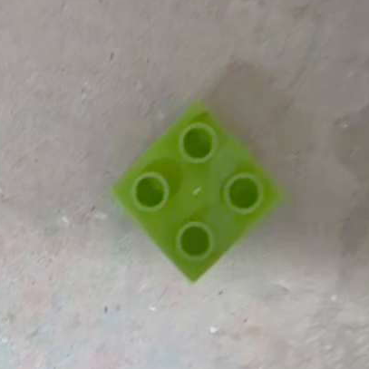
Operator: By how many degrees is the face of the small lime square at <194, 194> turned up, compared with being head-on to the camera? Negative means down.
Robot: -3
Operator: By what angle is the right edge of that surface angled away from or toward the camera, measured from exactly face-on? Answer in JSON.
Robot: {"direction": "away", "degrees": 4}
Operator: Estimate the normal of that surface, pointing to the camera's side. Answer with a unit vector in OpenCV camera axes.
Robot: x=0.05, y=0.04, z=-1.00
